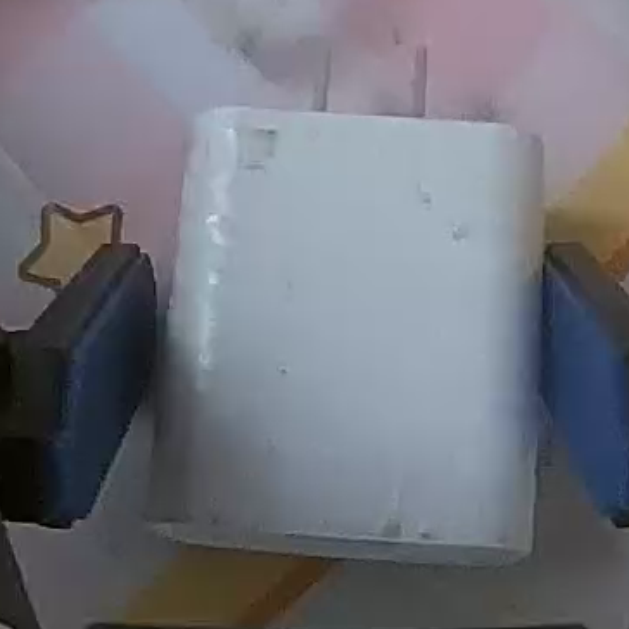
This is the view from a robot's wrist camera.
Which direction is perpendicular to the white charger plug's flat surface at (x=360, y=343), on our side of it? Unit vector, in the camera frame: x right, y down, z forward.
x=-0.02, y=-0.22, z=-0.98

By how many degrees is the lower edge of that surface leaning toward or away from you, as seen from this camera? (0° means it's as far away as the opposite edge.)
Toward me by 11°.

